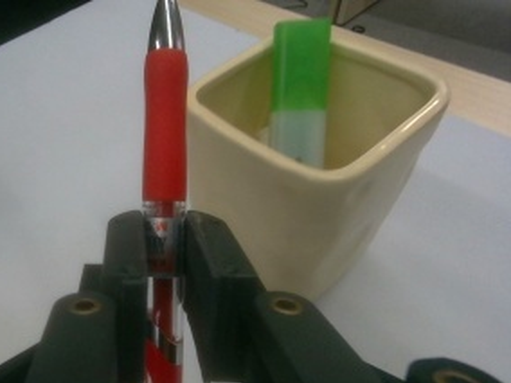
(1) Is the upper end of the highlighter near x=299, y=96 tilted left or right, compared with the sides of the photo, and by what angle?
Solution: 3 deg right.
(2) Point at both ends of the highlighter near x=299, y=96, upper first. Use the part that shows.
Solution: x=303, y=18 and x=296, y=167
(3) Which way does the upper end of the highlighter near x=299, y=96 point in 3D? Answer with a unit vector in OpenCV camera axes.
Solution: x=0.02, y=-0.99, z=-0.11
